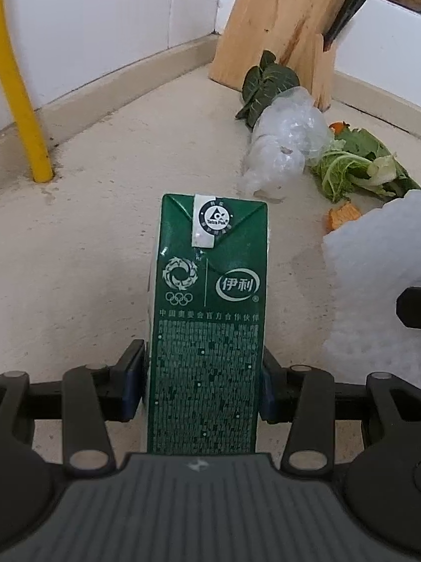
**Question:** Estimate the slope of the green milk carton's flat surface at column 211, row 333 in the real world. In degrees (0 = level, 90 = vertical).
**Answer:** 34°.

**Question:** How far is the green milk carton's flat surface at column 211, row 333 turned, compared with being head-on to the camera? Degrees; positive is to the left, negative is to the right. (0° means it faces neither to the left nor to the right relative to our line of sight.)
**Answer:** -5

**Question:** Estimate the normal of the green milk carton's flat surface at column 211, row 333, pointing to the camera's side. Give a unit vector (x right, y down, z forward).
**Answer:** (0.09, -0.05, -0.99)

